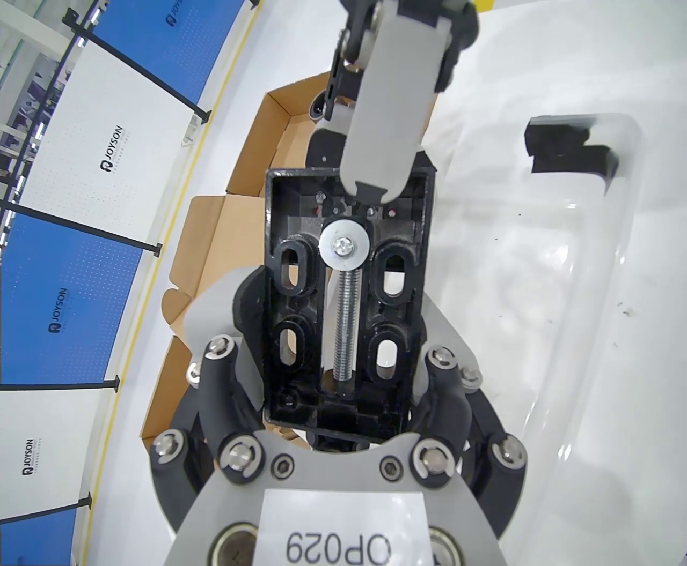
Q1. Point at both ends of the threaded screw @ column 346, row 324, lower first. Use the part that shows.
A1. column 341, row 382 and column 350, row 269

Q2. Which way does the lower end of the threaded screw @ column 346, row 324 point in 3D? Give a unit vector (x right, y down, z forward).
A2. (-0.07, 0.99, 0.09)

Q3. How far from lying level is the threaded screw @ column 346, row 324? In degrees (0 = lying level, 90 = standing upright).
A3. 15 degrees

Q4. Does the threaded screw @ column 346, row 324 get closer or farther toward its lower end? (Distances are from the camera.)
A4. Farther

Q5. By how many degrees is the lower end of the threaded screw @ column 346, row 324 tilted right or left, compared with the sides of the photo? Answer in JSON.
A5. {"direction": "left", "degrees": 4}

